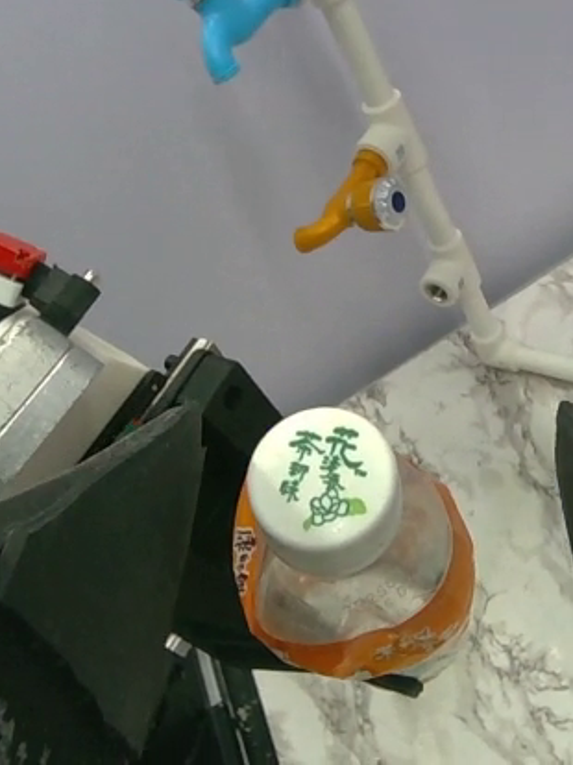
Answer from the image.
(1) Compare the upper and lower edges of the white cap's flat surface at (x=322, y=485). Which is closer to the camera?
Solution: the lower edge
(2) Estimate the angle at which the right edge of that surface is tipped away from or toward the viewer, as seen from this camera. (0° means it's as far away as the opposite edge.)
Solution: toward the viewer by 10 degrees
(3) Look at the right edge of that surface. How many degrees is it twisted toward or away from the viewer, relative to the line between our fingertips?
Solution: toward the viewer by 3 degrees
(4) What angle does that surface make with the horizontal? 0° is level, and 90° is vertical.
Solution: 25 degrees
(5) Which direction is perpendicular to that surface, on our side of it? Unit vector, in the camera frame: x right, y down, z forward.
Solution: [-0.21, -0.38, -0.90]
